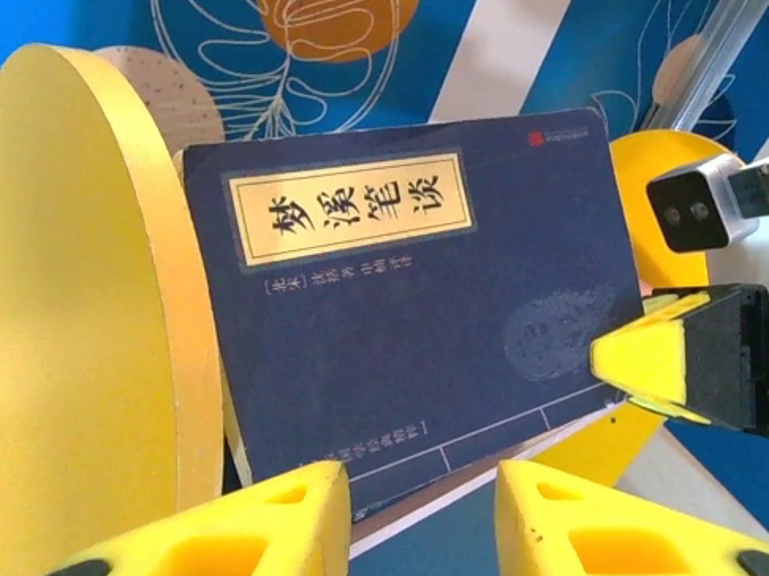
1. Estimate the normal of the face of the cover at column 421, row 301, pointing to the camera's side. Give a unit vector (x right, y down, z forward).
(0.39, -0.10, -0.92)
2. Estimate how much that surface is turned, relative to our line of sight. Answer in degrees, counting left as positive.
-26
